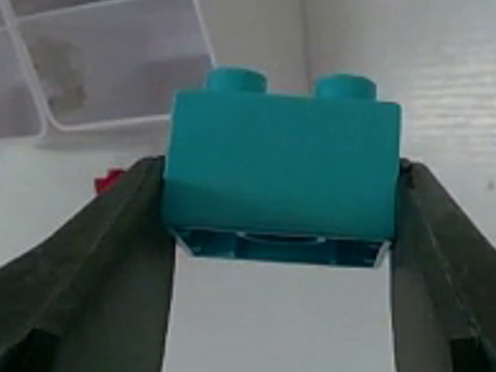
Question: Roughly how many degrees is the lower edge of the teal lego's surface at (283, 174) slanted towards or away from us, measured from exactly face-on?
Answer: towards by 6°

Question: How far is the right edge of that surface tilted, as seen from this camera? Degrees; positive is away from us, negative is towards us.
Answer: -3

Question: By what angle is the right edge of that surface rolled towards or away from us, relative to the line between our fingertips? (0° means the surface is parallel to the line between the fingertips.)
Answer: 0°

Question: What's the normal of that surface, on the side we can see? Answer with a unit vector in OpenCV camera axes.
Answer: (-0.08, -0.09, -0.99)

